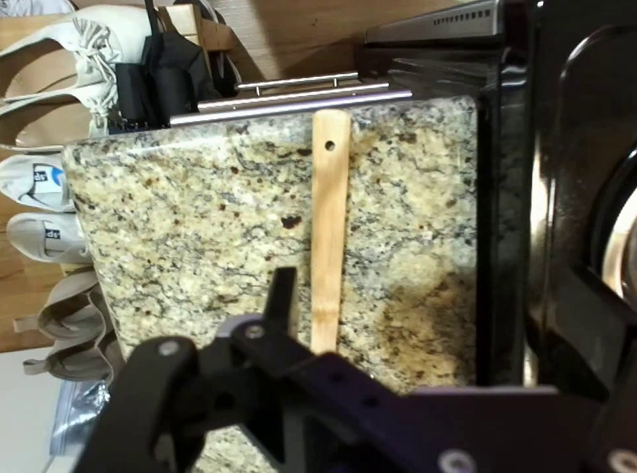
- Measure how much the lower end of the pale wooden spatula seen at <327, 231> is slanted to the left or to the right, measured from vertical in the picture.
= Left by 2°.
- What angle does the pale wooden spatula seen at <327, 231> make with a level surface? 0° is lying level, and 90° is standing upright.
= 1°.
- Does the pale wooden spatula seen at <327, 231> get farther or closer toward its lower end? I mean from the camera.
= Farther.
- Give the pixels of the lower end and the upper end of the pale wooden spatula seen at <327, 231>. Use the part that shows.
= <324, 353> and <331, 109>
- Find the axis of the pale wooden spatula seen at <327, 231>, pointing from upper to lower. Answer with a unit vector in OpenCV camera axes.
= x=-0.02, y=0.92, z=0.39
